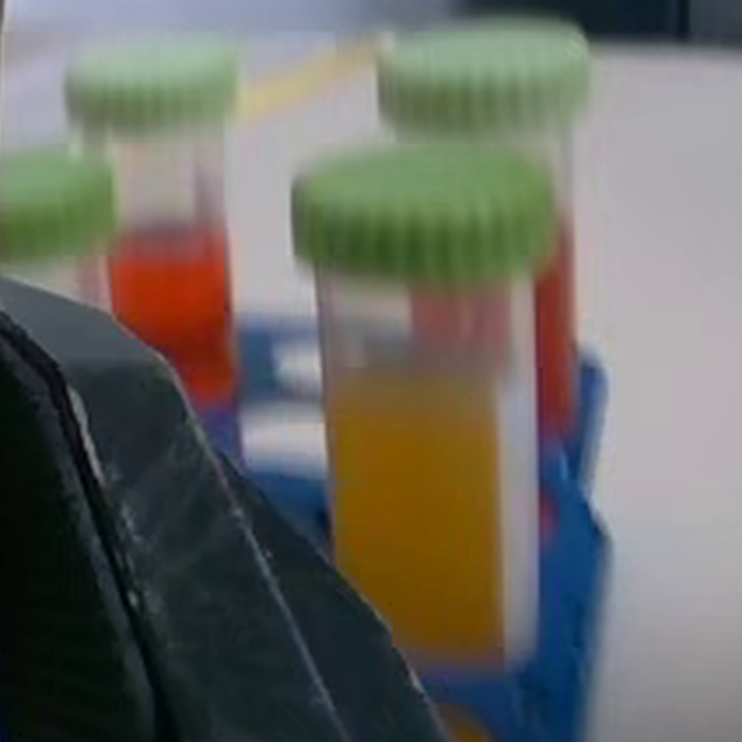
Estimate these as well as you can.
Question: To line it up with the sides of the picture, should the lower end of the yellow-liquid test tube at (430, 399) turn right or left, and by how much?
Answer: turn it 3 degrees left

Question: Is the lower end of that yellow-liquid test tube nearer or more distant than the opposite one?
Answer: more distant

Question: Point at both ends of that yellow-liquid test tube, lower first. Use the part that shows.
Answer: (442, 665) and (417, 144)

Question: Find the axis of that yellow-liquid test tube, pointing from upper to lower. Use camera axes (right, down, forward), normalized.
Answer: (0.03, 0.88, 0.47)

